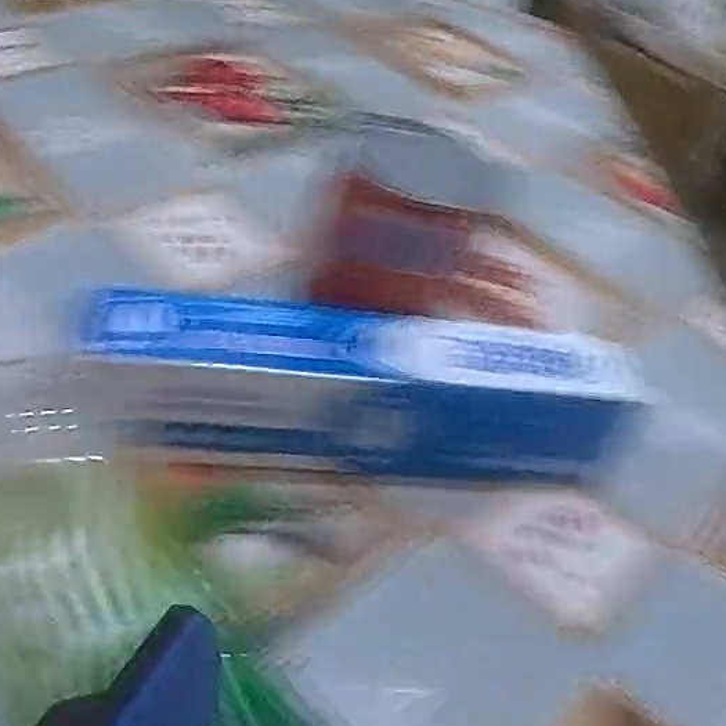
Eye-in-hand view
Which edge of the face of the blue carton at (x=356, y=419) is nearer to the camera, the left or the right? the left edge
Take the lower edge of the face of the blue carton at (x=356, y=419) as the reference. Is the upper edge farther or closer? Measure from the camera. closer
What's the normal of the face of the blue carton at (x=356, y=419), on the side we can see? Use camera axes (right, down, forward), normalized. (0.16, 0.63, -0.76)
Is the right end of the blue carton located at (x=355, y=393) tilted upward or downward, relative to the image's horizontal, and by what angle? 7 deg downward
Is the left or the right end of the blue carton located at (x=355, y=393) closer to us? the left end
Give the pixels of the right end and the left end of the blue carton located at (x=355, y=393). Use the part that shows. (x=639, y=425) and (x=74, y=360)
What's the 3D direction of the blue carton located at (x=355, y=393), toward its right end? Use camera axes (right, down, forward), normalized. (0.95, 0.12, 0.28)
